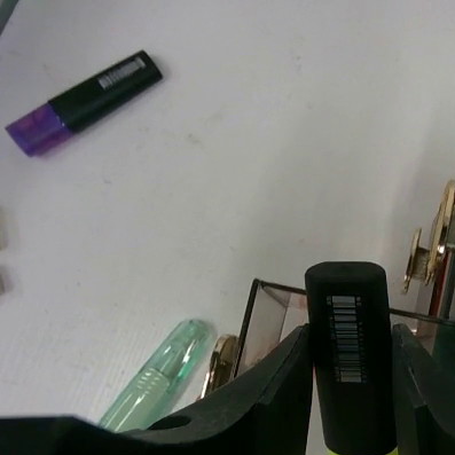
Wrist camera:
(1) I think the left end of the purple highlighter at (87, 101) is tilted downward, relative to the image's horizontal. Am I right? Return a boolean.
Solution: true
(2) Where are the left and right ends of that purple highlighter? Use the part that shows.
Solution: (17, 144) and (153, 62)
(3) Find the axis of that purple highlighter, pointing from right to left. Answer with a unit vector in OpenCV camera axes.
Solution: x=-0.80, y=0.60, z=-0.03
